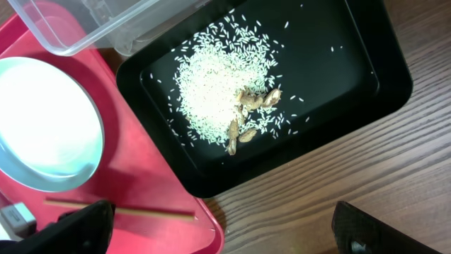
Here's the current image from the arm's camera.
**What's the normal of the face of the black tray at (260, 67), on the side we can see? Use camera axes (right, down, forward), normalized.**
(-0.08, 0.29, -0.95)

